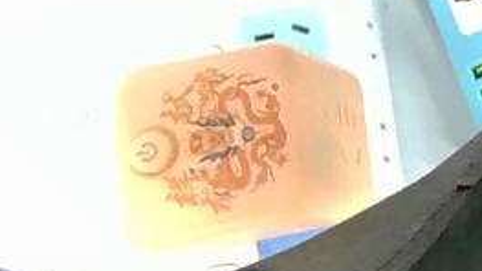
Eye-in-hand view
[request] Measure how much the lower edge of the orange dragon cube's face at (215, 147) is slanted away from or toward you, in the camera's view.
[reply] toward by 6 degrees
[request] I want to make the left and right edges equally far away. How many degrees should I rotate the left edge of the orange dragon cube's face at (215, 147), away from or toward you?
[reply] turn it toward me by 29 degrees
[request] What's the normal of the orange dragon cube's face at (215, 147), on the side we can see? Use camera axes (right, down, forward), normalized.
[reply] (-0.46, -0.11, -0.88)
